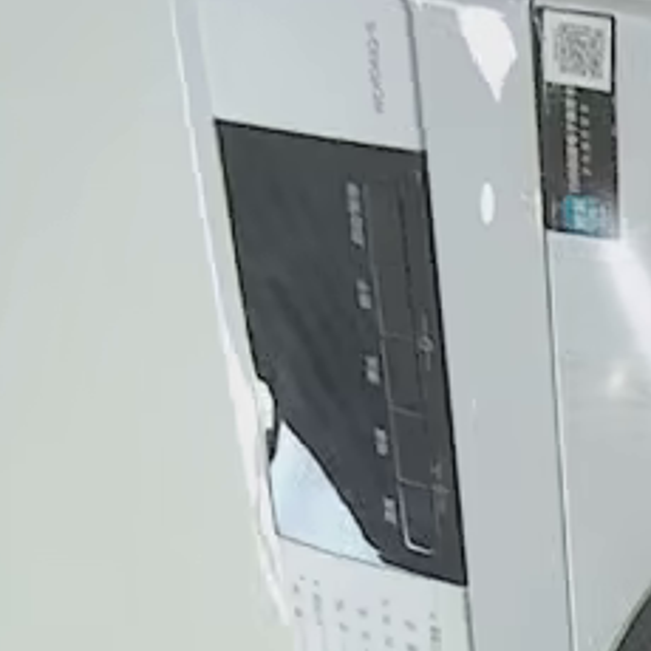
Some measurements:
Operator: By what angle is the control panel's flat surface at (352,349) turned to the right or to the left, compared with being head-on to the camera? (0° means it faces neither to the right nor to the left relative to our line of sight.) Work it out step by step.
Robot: Normal (right, down, forward): [-0.65, 0.29, -0.70]
Result: 42° left
